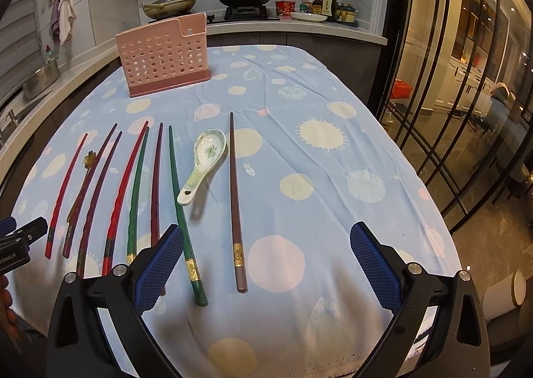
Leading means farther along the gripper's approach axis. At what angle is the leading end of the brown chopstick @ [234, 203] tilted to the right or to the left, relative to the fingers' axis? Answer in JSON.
{"direction": "left", "degrees": 10}
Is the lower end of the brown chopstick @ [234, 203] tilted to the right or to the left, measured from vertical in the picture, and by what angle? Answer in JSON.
{"direction": "right", "degrees": 3}
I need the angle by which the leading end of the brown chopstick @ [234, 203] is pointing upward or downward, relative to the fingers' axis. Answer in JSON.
{"direction": "up", "degrees": 31}
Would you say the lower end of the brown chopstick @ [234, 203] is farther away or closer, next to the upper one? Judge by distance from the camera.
closer
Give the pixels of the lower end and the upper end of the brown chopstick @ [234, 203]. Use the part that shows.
[242, 293] and [231, 112]
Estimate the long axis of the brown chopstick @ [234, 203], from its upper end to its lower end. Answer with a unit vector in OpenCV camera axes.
x=0.14, y=0.77, z=-0.62
